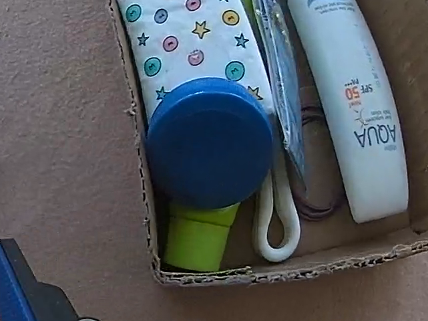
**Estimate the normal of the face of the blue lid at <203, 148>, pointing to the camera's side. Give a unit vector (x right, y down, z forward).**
(0.08, 0.54, -0.84)

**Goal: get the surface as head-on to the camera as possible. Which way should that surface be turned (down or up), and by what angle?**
Turn it up by 31 deg.

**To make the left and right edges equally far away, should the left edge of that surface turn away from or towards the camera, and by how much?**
Turn it away from the camera by 4 deg.

